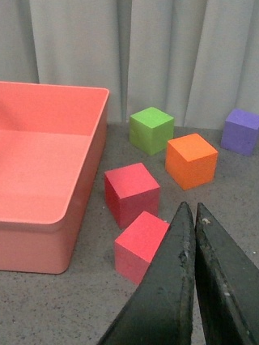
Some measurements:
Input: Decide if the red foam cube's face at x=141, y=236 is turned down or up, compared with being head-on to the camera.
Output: Up.
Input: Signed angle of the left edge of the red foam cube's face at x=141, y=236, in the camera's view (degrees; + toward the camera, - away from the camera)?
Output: 2
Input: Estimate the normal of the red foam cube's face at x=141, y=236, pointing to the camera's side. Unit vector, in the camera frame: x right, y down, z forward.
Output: [0.01, -0.77, -0.64]
